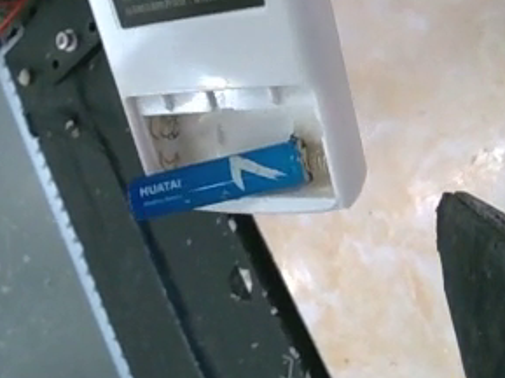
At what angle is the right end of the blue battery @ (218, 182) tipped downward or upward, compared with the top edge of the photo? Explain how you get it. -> Ends: right (305, 161); left (130, 202)
Result: 13 degrees upward
